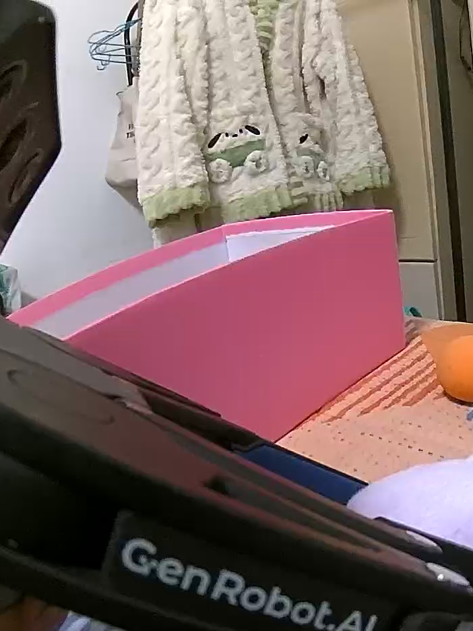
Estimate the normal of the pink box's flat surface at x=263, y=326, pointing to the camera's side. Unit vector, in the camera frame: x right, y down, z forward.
(0.63, 0.06, -0.77)
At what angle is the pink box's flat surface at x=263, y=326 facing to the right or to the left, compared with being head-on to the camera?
To the right by 42 degrees.
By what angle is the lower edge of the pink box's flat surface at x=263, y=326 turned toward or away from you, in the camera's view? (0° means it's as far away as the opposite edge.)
Away from me by 6 degrees.
